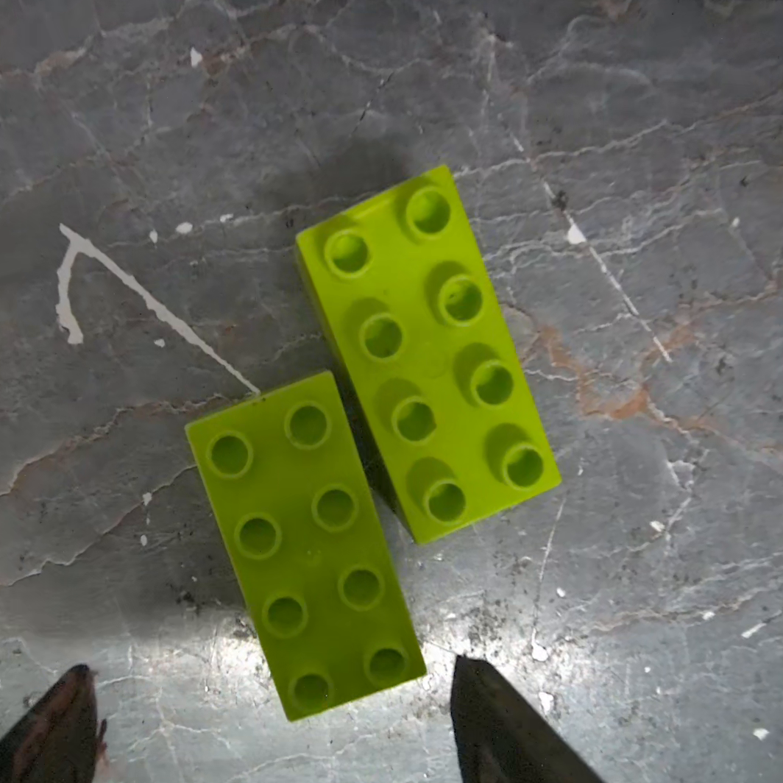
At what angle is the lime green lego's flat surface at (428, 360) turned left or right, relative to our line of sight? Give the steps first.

Normal (right, down, forward): (0.22, 0.06, -0.97)
Result: 17 degrees right

